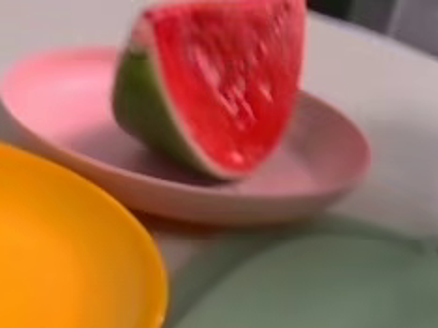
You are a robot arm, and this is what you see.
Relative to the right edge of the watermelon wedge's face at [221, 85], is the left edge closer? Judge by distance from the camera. Yes
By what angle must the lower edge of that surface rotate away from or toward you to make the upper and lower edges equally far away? 0 degrees
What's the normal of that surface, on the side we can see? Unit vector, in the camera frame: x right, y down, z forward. x=0.82, y=0.06, z=-0.57
